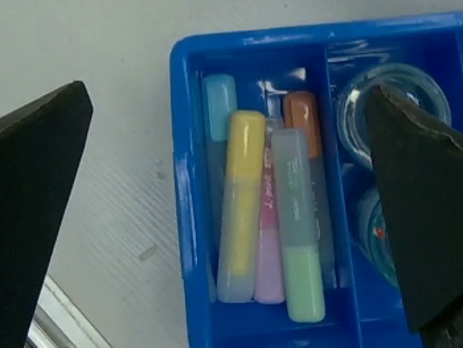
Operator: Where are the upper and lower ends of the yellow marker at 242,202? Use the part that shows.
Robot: 248,111 and 235,302
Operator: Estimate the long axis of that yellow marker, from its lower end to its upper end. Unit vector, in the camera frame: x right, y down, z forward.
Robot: x=0.07, y=-1.00, z=-0.06
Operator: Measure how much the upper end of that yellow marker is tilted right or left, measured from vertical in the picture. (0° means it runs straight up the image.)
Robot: 4 deg right
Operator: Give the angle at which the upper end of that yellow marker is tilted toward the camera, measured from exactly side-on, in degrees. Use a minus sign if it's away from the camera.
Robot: 7
